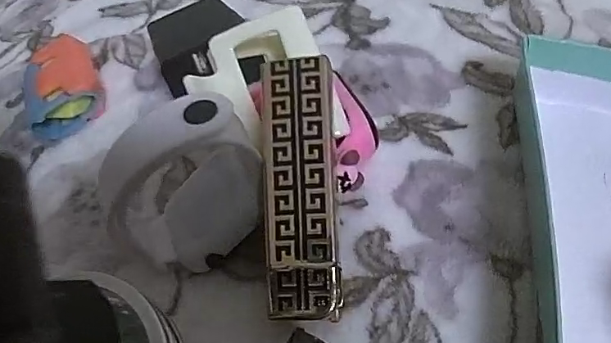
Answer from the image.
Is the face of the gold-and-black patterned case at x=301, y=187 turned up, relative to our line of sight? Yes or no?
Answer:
Yes
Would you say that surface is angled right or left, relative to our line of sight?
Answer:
Left
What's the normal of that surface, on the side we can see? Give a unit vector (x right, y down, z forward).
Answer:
[-0.16, -0.20, -0.97]
